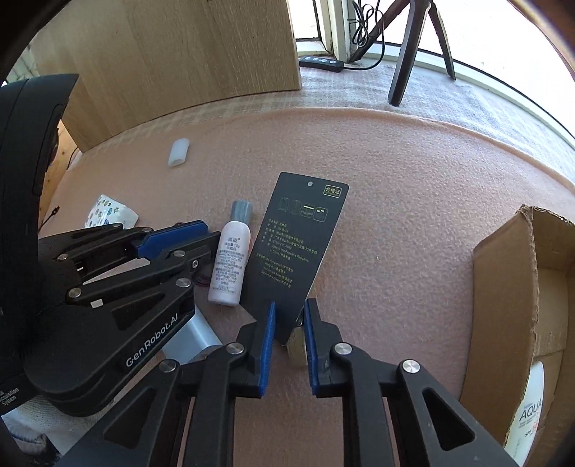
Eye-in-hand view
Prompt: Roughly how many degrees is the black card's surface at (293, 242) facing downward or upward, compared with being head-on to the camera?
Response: 14 degrees upward.

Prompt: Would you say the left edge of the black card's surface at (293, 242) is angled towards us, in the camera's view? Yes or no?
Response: No.

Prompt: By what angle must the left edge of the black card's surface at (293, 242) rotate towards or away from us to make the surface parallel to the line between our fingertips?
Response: Turn it 26 degrees towards us.

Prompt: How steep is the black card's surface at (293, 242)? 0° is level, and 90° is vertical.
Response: 18 degrees.

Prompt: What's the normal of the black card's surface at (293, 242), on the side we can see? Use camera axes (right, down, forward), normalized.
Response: [-0.44, -0.25, -0.87]

